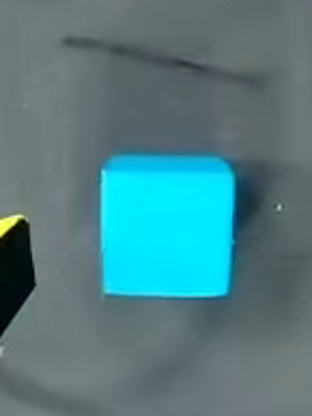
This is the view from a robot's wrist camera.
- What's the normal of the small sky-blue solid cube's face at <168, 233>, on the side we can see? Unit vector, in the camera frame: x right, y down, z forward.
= [-0.06, 0.27, -0.96]
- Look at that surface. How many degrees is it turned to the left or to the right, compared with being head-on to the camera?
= 2 degrees left
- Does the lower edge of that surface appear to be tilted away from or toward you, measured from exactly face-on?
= away
